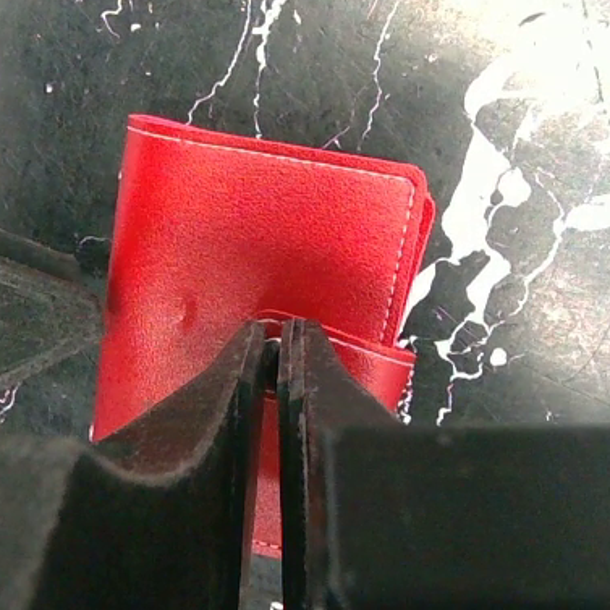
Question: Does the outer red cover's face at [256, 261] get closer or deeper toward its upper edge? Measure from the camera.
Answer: Closer.

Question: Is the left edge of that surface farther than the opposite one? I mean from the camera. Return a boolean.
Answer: True

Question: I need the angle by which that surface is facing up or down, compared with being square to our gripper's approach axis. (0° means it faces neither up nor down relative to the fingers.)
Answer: 35 deg up.

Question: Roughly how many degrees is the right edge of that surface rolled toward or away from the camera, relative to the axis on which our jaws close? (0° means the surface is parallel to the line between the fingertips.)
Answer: 12 deg toward.

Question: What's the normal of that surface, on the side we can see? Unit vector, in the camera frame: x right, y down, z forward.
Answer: (-0.18, 0.32, -0.93)

